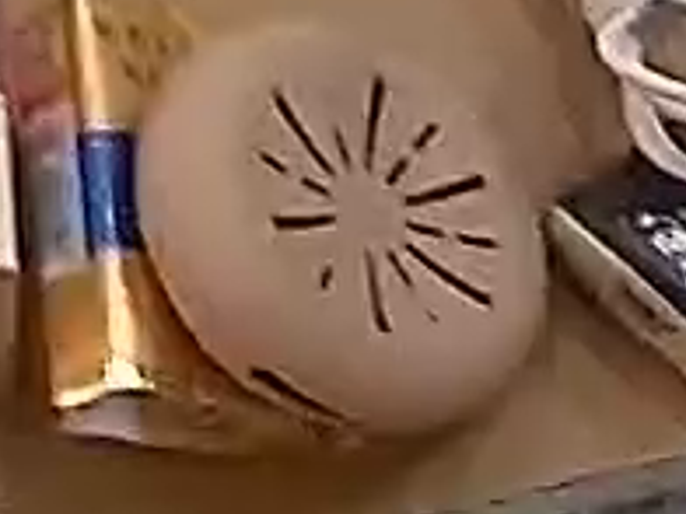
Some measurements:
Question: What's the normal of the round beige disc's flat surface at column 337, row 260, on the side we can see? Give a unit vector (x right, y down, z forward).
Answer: x=0.65, y=-0.39, z=-0.65

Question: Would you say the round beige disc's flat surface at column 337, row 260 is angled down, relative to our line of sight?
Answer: no

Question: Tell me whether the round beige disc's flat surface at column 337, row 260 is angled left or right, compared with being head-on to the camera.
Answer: right

